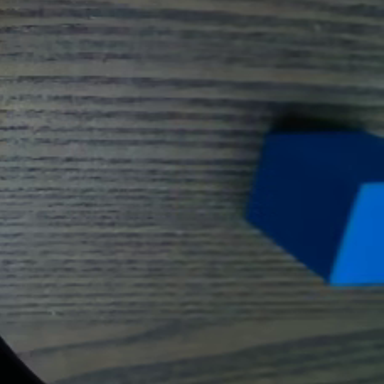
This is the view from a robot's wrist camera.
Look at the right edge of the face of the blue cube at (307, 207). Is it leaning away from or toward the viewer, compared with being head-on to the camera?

toward

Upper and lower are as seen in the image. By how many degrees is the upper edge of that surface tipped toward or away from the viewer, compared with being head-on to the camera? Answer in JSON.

{"direction": "toward", "degrees": 6}

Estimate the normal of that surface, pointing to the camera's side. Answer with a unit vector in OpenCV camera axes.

[-0.81, 0.06, -0.58]

